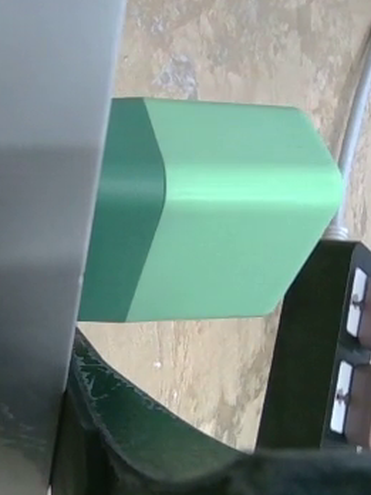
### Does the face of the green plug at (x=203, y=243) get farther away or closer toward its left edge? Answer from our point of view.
Closer

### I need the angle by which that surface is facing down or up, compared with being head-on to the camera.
48° down

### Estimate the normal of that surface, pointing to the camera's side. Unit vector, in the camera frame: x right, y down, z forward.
x=0.27, y=0.71, z=-0.65

